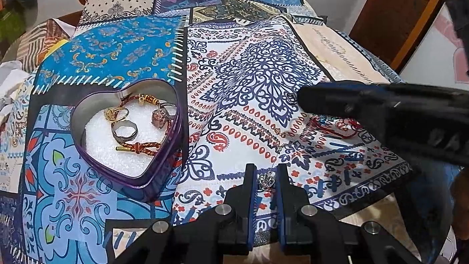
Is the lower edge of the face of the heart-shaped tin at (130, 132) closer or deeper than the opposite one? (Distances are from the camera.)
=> Closer
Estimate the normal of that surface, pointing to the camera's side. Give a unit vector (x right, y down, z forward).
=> (0.13, -0.64, -0.75)
